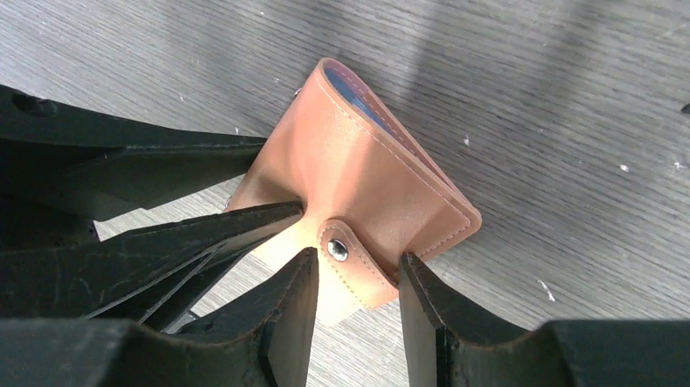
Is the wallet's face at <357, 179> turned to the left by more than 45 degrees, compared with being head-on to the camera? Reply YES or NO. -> NO
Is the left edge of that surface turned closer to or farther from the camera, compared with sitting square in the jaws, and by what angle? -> 23 degrees farther.
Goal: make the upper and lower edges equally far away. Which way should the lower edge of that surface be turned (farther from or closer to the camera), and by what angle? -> Turn it 30 degrees closer to the camera.
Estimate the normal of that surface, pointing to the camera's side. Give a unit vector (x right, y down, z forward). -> x=-0.43, y=0.49, z=-0.76
